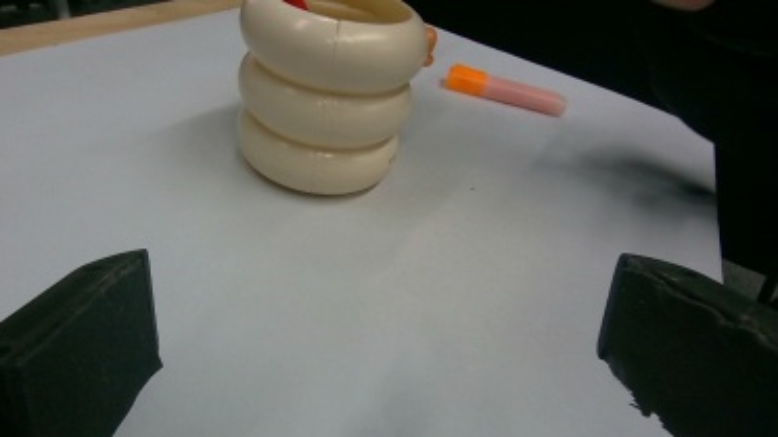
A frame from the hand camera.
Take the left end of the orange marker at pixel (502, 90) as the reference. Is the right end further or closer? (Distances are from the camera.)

further

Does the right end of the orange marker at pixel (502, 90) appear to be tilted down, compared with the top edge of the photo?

yes

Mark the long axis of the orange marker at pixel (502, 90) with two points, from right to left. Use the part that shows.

(564, 108) and (444, 74)

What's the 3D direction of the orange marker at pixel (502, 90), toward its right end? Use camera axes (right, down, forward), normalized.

(0.96, 0.27, 0.09)

